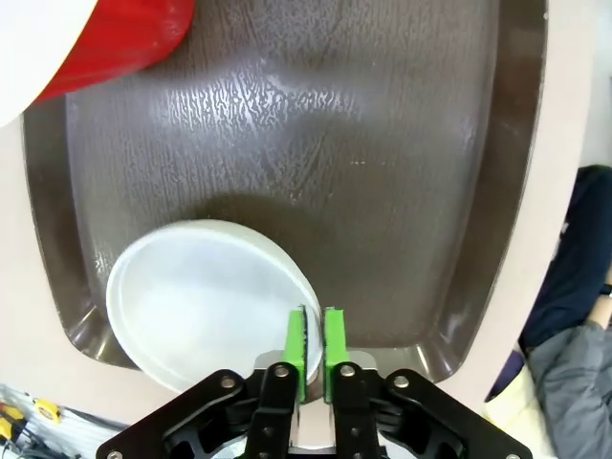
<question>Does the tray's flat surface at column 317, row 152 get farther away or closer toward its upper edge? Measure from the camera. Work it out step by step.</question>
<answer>Normal (right, down, forward): [0.01, 0.40, -0.92]
Result: Closer</answer>
